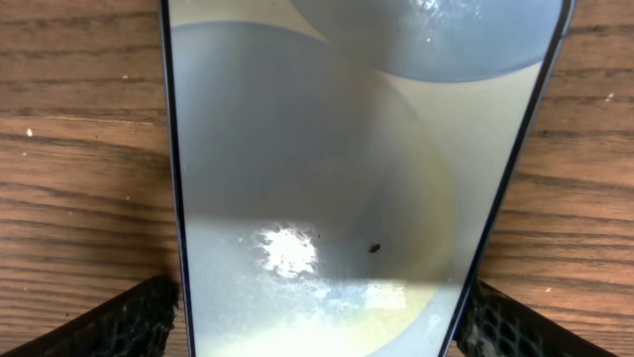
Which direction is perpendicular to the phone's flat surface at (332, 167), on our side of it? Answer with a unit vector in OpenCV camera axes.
[-0.01, 0.39, -0.92]
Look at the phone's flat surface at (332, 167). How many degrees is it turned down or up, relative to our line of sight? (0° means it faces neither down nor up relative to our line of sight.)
21° down
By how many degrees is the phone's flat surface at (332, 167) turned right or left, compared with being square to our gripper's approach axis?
0°
